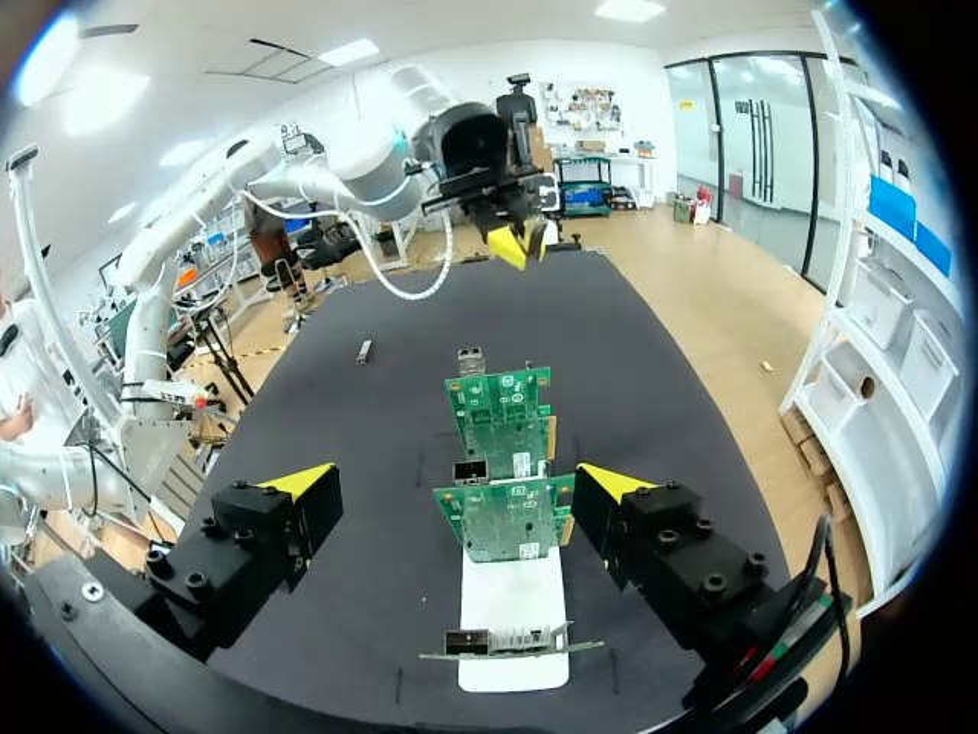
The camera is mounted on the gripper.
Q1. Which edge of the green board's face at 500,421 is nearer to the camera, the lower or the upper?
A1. the upper edge

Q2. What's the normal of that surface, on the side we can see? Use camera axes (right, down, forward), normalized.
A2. (0.07, 0.64, -0.76)

